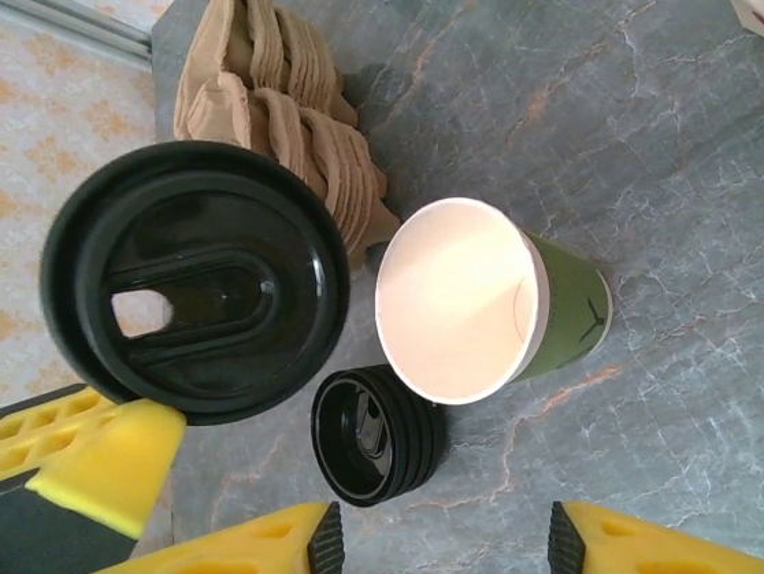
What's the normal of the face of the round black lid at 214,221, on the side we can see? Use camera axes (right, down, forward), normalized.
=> (0.26, 0.14, -0.96)
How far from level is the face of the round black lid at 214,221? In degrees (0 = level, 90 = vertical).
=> 63 deg
